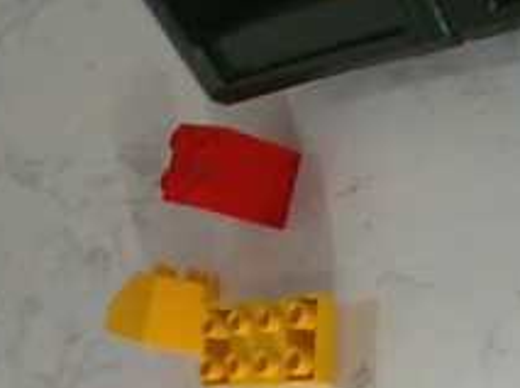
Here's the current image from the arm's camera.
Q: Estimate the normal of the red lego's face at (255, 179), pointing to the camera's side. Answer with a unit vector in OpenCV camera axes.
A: x=0.59, y=0.14, z=-0.80
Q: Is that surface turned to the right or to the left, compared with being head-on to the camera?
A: To the right
